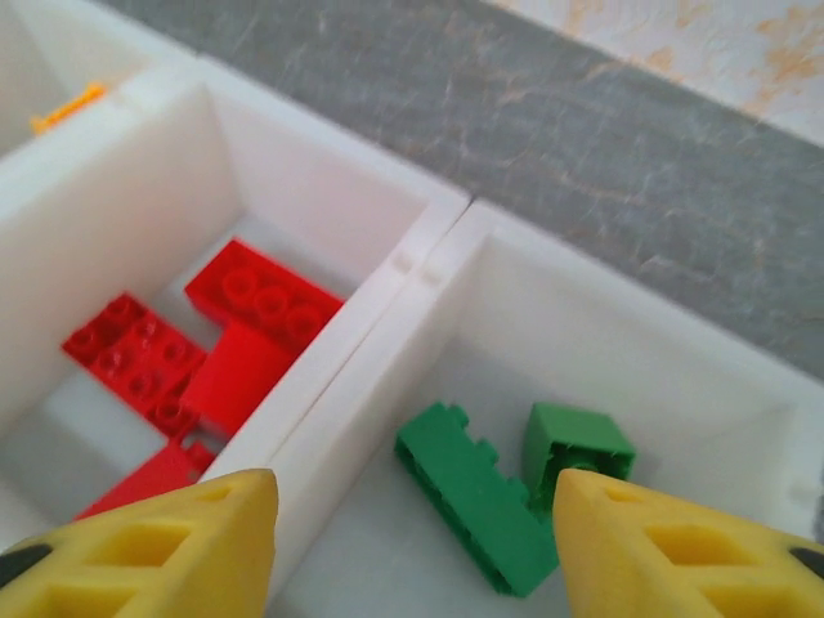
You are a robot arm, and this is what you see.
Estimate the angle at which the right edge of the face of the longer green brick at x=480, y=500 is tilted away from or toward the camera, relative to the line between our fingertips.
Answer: 4 deg away
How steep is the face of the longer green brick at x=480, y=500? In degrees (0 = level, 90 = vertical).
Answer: 2 deg
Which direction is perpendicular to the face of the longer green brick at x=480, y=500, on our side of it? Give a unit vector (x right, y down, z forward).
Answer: [0.06, -0.47, -0.88]
